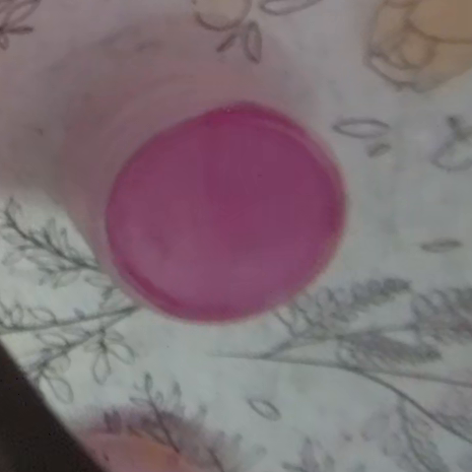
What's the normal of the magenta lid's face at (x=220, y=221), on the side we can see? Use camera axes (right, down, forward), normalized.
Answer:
[0.45, 0.51, -0.73]
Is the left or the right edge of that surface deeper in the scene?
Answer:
right
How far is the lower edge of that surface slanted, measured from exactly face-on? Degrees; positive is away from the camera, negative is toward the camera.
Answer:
34
